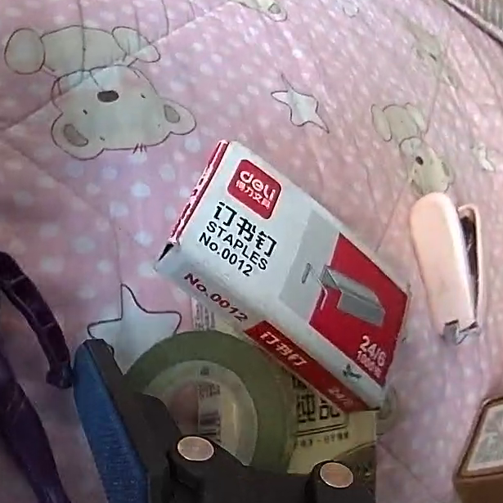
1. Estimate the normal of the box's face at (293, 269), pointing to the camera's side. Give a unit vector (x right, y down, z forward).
[0.49, -0.38, -0.79]
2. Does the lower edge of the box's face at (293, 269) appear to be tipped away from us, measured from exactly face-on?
No
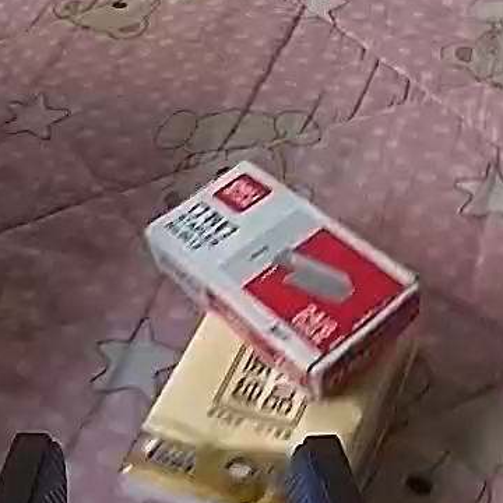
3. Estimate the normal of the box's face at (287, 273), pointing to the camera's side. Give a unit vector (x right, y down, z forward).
[-0.15, -0.67, -0.72]
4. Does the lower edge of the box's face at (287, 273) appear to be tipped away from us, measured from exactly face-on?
No
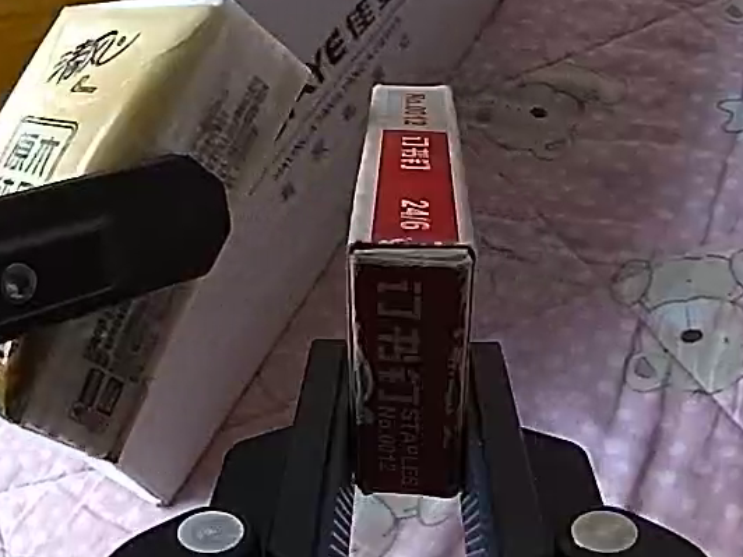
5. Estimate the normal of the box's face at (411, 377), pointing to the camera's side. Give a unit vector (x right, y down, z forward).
[-0.03, 0.52, -0.85]
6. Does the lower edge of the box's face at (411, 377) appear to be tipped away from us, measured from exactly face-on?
Yes
